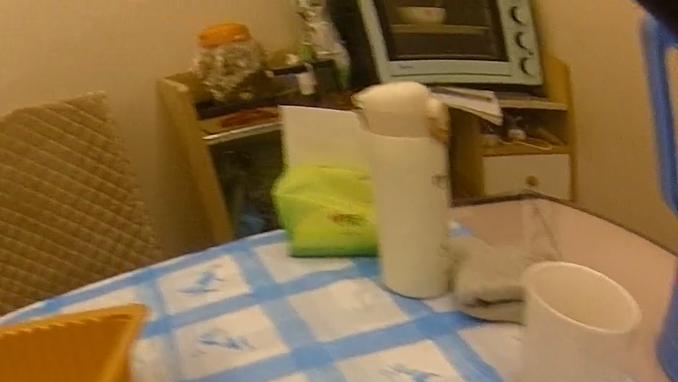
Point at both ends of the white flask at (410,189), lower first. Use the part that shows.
(413,298) and (398,82)
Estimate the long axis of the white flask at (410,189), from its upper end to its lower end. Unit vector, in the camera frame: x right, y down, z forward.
(0.07, 0.94, 0.32)
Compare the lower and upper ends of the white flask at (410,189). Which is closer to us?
Upper
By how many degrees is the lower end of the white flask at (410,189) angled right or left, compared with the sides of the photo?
Right by 4°
